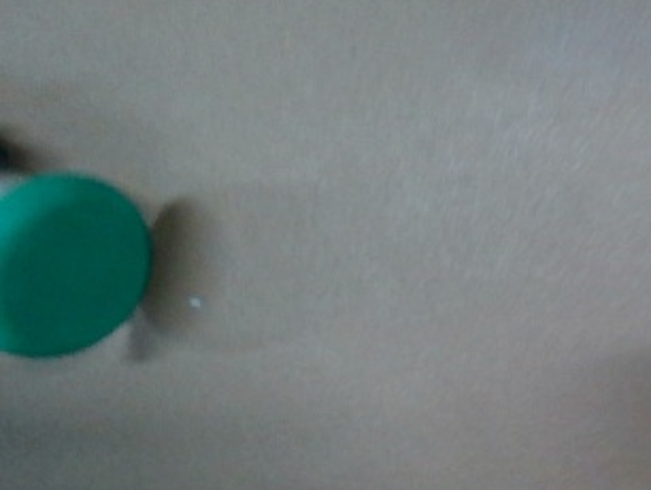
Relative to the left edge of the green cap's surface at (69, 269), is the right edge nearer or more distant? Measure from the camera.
More distant.

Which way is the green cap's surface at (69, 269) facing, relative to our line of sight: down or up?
Down.

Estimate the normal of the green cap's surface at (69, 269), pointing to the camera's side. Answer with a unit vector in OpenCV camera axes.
[0.75, 0.29, -0.59]

